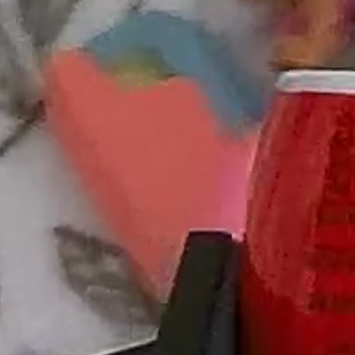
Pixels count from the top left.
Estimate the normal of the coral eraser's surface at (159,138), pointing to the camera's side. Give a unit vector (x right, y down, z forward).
[0.02, -0.30, -0.95]

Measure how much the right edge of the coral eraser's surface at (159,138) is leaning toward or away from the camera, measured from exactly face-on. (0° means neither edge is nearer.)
0 deg

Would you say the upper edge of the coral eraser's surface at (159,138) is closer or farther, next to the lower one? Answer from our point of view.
Farther

